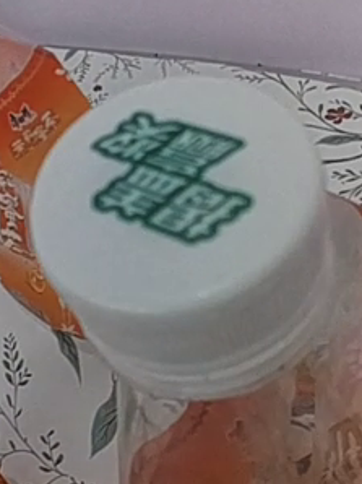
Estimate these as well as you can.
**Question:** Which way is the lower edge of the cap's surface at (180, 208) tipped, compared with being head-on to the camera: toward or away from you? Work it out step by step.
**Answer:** Normal (right, down, forward): [-0.22, -0.54, -0.81]
Result: toward me

